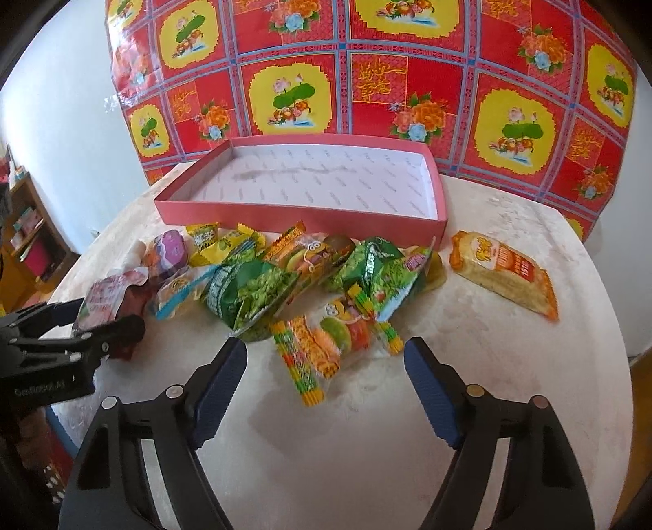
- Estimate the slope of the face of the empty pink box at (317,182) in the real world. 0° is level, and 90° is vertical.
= 1 degree
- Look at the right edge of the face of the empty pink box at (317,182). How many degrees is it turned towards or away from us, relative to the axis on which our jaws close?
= towards us by 3 degrees
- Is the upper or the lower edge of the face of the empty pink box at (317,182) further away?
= the upper edge
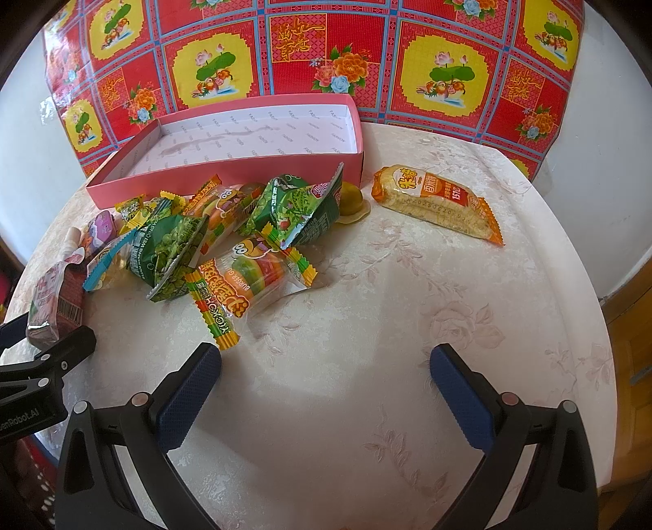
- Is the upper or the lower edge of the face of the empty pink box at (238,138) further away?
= the upper edge
